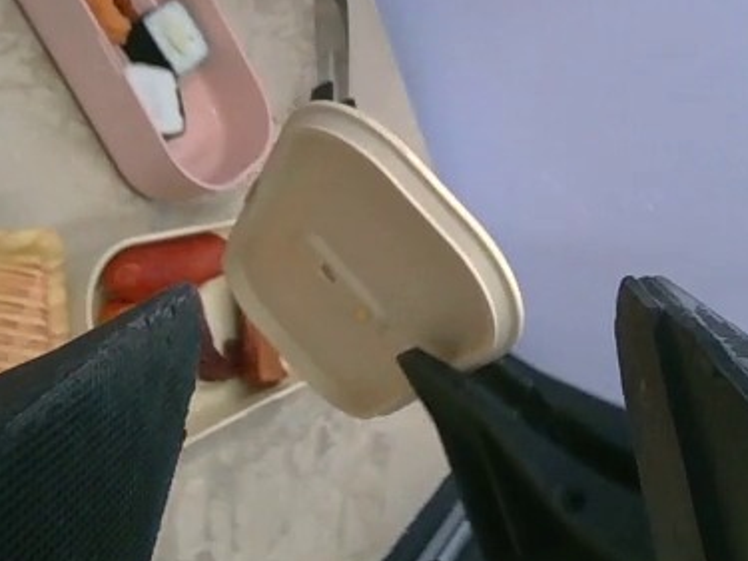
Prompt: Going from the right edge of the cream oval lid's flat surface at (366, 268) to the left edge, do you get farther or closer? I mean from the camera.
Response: Farther

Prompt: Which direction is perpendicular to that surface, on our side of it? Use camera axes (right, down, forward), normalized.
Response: (-0.65, 0.60, -0.46)

